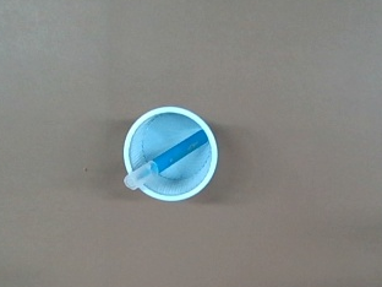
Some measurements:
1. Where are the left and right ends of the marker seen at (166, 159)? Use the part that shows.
(126, 184) and (206, 134)
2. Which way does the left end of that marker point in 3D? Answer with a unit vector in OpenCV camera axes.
x=-0.57, y=0.35, z=-0.74
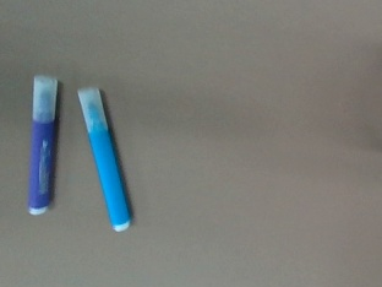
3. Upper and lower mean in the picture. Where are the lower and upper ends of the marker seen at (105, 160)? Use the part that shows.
(123, 230) and (88, 88)
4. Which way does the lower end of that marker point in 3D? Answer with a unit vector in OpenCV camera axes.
x=0.14, y=0.93, z=0.35
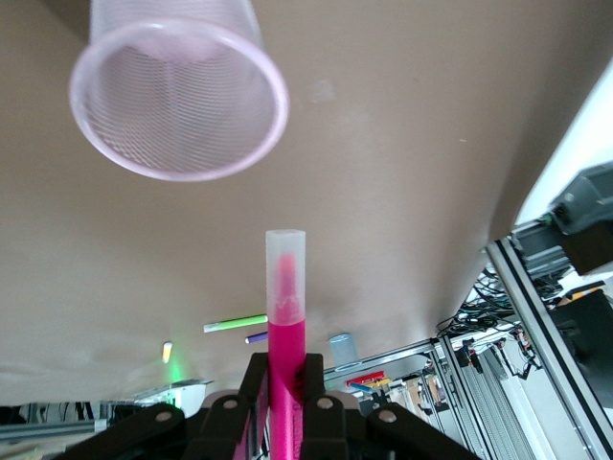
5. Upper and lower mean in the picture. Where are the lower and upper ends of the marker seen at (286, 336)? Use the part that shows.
(283, 459) and (287, 230)
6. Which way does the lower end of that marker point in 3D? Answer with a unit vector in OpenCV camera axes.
x=-0.02, y=1.00, z=0.02
